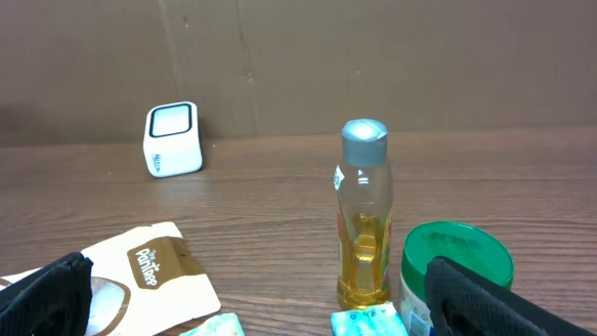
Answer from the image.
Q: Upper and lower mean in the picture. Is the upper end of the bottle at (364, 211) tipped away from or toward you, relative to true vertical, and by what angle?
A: away from me by 5°
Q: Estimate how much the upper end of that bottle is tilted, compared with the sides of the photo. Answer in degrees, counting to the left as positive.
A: -1
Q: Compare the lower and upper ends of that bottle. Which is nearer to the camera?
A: the upper end
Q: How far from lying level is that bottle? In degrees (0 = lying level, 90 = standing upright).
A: 85°
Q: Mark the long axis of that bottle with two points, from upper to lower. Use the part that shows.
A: (366, 119) and (362, 311)
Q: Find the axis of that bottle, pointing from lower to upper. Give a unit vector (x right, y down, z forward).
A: [-0.06, -0.91, -0.42]
